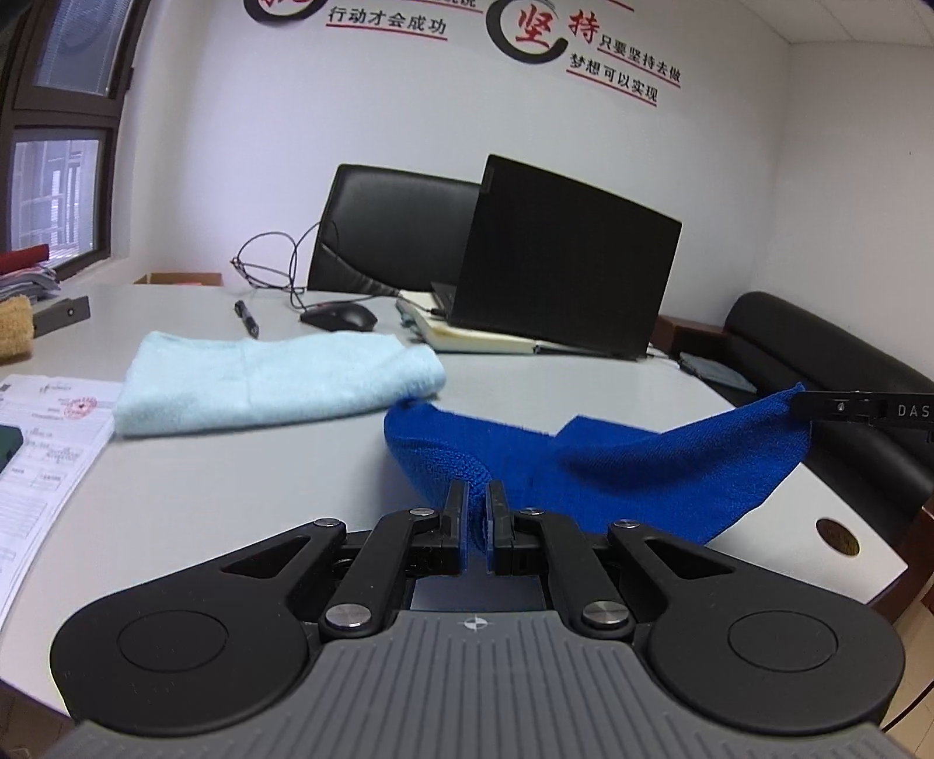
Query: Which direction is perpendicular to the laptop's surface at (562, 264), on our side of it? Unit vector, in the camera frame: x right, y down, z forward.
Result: [0.22, 0.39, -0.90]
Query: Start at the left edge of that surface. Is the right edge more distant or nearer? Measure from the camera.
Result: More distant
